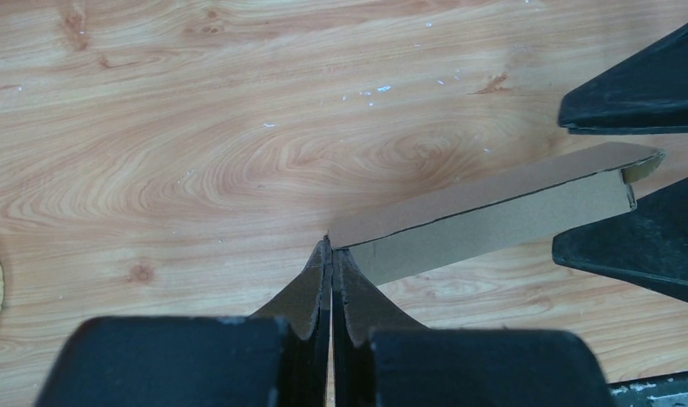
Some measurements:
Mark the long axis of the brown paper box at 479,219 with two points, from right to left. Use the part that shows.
668,162 and 336,261
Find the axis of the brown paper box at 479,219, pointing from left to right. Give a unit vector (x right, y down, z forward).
[0.96, -0.28, 0.08]
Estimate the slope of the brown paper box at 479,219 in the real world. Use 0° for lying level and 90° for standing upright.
2°
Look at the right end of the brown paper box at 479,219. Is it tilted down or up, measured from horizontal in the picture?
up
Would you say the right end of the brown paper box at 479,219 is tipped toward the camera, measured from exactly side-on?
no
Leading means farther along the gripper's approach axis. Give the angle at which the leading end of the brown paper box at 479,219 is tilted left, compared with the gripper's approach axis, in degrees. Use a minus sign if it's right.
-75
